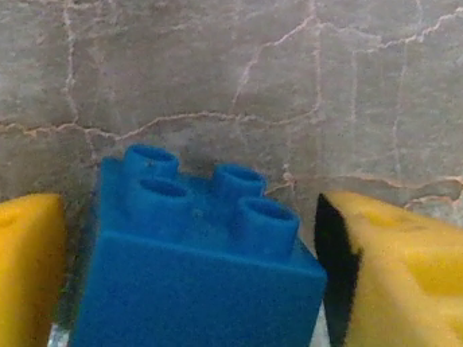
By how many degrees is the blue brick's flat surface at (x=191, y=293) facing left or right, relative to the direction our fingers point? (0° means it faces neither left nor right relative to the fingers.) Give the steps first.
Normal (right, down, forward): [0.23, 0.33, -0.92]
Fingers: [-0.06, -0.66, 0.75]
Result: 10° right.
